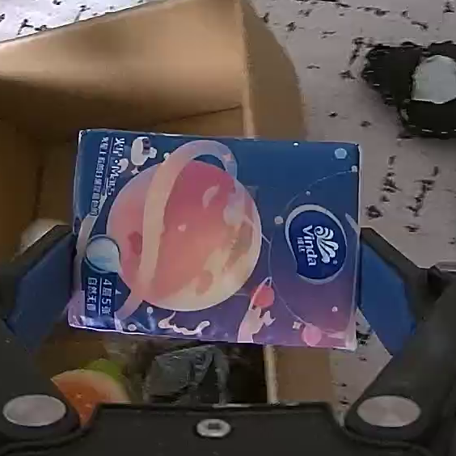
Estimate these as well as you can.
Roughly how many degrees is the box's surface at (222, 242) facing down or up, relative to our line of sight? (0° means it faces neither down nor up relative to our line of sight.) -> Up by 7 degrees.
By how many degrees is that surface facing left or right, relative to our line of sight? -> Left by 3 degrees.
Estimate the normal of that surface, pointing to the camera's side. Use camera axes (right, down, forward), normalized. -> [-0.05, -0.15, -0.99]
